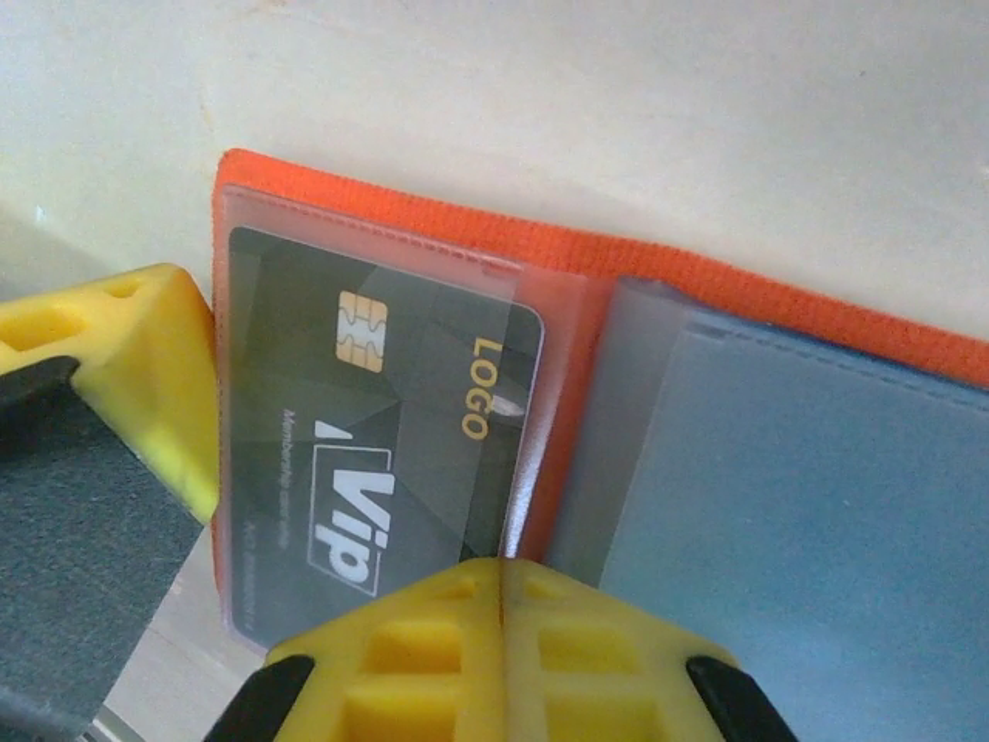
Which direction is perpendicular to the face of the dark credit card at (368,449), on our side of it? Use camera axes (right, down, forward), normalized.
x=-0.38, y=0.29, z=-0.88
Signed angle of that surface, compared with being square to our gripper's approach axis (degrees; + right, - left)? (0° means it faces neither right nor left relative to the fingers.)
-22
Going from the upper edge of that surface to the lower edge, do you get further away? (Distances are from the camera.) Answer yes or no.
Yes.
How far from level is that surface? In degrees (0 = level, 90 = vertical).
3 degrees.
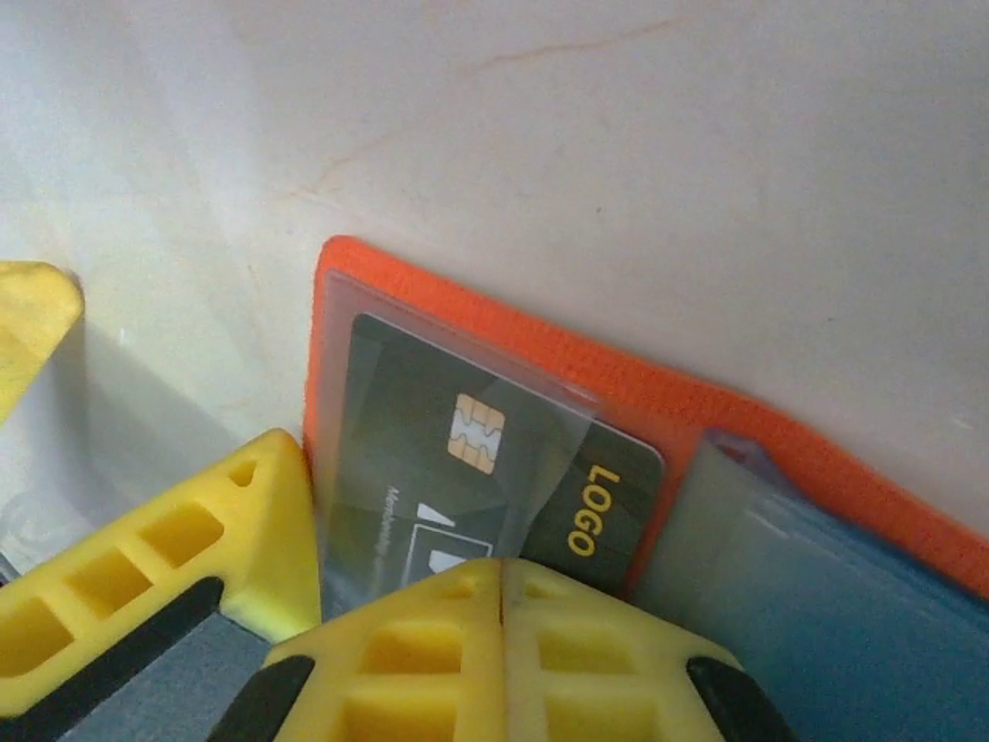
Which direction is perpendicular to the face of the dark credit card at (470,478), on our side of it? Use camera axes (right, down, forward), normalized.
x=-0.54, y=0.25, z=-0.80
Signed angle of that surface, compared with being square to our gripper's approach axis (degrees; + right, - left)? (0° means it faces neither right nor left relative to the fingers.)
-33
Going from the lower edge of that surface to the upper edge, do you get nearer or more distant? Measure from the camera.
Nearer.
